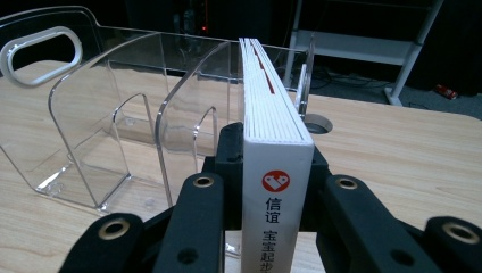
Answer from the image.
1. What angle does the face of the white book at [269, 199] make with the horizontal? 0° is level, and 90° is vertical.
77°.
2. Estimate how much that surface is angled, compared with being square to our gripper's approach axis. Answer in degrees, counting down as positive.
8
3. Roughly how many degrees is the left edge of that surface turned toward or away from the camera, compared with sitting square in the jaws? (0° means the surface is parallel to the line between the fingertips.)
Toward by 1°.
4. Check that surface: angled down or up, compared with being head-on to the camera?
Down.
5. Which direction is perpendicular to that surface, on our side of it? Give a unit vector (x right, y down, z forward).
(0.02, 0.44, -0.90)
